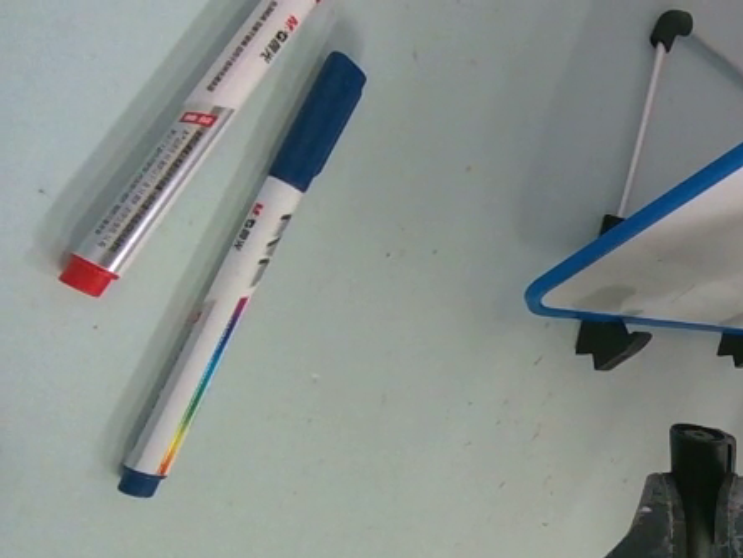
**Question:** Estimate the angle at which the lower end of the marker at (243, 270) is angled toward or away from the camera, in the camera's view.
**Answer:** 0 degrees

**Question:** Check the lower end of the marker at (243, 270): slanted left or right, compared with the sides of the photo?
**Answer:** left

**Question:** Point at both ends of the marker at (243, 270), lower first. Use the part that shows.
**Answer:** (130, 494) and (351, 59)

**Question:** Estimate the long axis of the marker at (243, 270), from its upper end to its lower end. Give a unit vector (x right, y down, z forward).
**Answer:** (-0.43, 0.90, -0.05)

